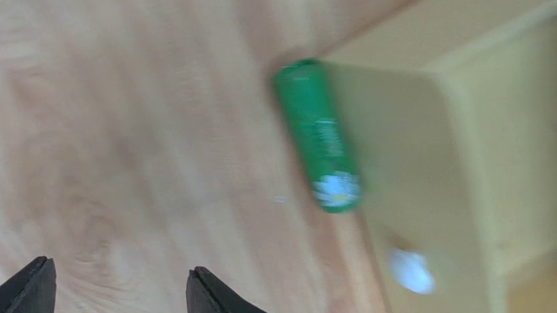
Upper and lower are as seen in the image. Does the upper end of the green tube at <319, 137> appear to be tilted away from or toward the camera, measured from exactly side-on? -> Toward
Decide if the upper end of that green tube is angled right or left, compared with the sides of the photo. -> Left
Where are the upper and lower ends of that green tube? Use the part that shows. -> <292, 63> and <345, 211>
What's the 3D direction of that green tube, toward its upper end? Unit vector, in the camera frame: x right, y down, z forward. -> (-0.35, -0.86, -0.37)
